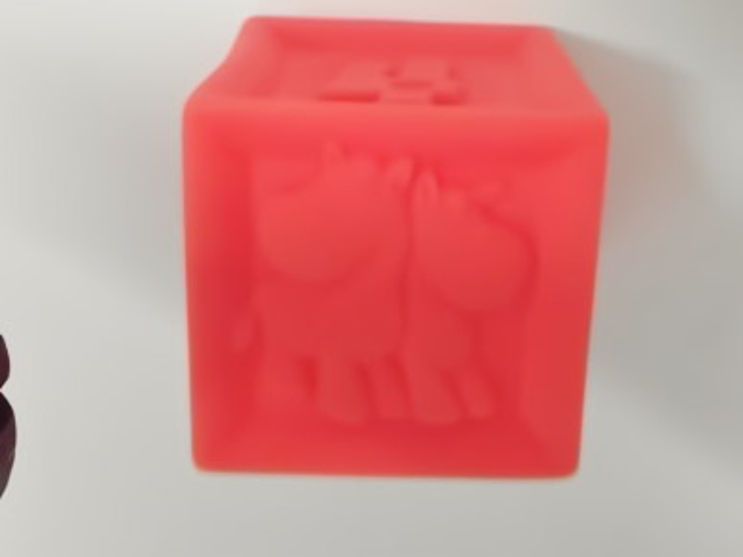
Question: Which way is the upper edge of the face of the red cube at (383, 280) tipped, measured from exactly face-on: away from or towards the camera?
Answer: towards

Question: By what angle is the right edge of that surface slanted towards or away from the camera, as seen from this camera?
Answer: 1 degree away

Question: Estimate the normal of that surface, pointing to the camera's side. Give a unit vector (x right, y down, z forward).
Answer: [0.00, 0.42, -0.91]

